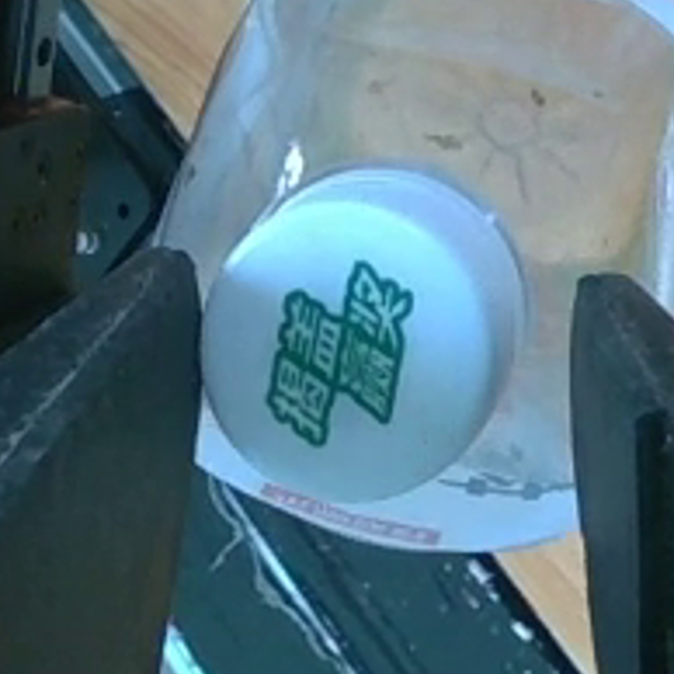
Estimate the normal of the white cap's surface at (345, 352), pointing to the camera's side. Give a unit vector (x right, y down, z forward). (-0.26, 0.04, -0.97)
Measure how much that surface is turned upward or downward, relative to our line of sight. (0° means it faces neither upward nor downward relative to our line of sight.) 3° downward.
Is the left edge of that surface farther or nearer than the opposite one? Farther.
